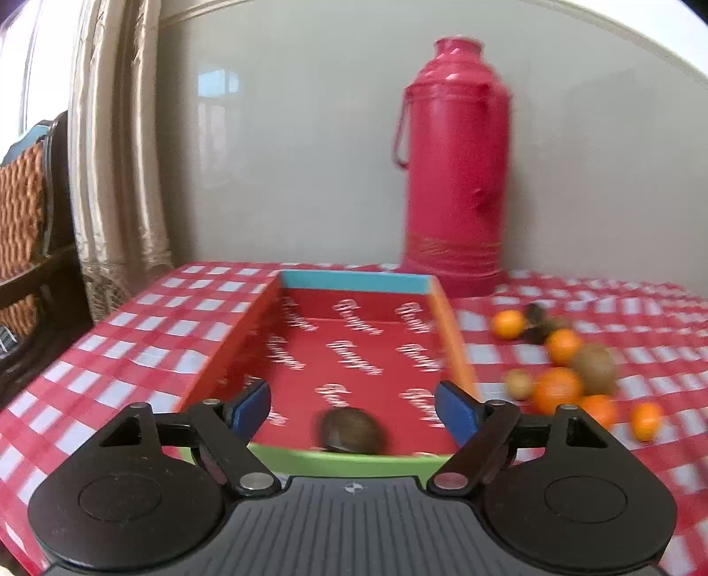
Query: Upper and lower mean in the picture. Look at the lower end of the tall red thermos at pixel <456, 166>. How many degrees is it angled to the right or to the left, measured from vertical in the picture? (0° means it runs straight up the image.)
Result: left by 1 degree
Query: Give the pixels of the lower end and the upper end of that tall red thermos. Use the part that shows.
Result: <447, 298> and <453, 36>
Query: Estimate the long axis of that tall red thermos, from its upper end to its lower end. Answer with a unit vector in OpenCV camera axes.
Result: (0.02, 0.93, 0.37)
